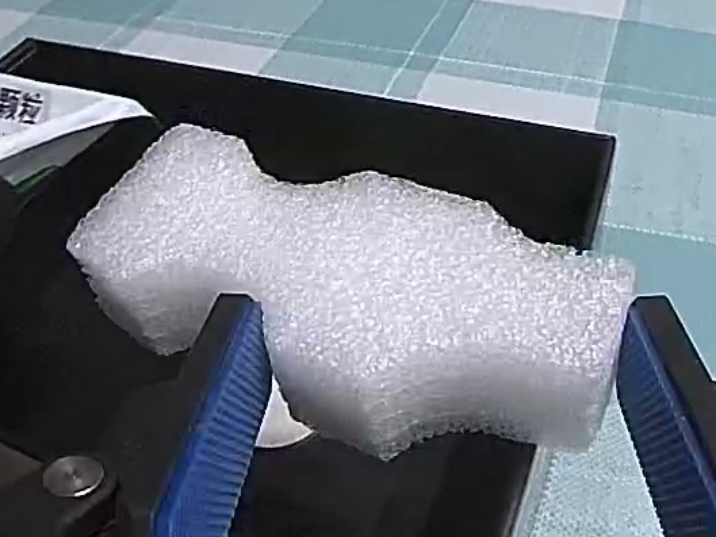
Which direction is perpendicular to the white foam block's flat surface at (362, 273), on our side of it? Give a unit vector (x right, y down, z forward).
(-0.17, -0.62, -0.77)
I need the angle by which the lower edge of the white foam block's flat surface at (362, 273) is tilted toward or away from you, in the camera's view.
38° toward
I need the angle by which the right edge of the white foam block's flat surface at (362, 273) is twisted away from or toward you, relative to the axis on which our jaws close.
6° toward
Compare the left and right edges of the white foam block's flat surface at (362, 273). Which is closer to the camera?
right
